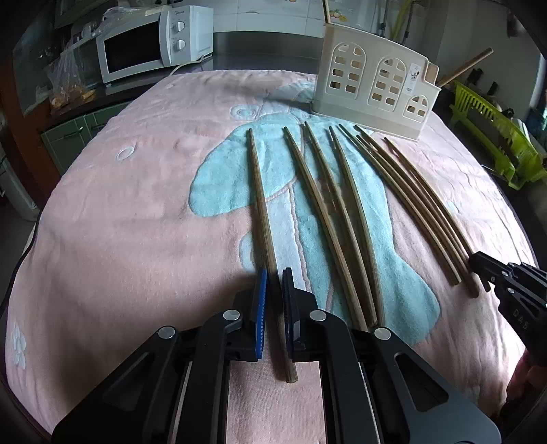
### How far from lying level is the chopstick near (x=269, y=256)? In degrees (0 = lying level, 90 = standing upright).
1 degree

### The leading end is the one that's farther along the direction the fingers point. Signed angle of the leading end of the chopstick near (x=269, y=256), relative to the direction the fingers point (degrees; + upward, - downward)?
40

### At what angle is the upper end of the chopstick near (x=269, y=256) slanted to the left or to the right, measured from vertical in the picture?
left by 9 degrees

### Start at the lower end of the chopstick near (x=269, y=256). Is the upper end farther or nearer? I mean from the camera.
farther

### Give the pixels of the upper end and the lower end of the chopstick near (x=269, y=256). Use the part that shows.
(x=250, y=128) and (x=290, y=383)

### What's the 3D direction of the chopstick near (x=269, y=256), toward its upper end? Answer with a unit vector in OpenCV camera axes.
[-0.15, -0.81, 0.56]

